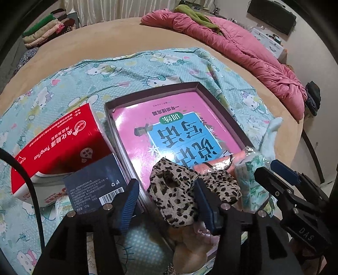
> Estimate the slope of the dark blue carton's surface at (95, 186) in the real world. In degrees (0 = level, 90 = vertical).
4°
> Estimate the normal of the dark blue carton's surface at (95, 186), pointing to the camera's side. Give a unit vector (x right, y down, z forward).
(0.17, -0.46, -0.87)
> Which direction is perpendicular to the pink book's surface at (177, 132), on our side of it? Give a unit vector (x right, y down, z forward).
(0.19, -0.50, -0.85)
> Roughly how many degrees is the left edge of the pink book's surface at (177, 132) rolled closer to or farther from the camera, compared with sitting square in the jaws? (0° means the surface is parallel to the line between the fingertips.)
9° closer
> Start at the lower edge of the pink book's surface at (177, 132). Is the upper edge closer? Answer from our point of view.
no
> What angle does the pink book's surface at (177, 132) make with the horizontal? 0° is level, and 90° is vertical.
1°
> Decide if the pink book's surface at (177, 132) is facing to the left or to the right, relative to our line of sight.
right
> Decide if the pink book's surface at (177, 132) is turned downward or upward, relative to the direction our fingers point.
up
